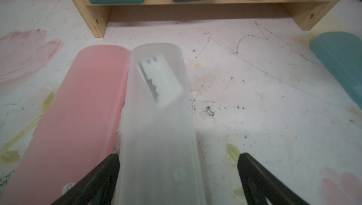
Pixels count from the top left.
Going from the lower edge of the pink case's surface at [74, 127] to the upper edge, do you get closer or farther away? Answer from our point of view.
Farther away
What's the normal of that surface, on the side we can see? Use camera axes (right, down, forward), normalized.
[0.06, -0.42, -0.91]
